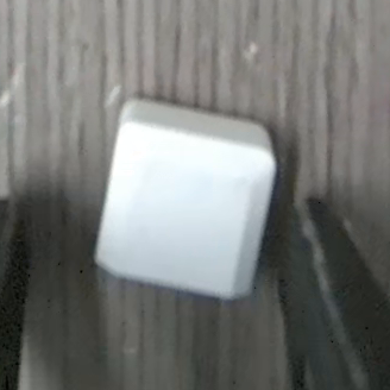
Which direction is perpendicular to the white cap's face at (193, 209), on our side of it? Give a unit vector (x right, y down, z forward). [-0.02, 0.47, -0.88]
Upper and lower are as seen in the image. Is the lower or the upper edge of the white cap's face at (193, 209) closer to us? The upper edge
